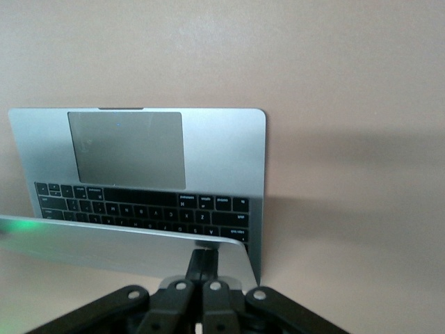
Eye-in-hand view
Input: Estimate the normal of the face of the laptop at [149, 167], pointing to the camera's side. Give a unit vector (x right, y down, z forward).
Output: x=-0.22, y=0.29, z=-0.93
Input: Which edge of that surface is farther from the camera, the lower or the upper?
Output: the lower edge
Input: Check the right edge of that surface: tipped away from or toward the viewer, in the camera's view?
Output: toward
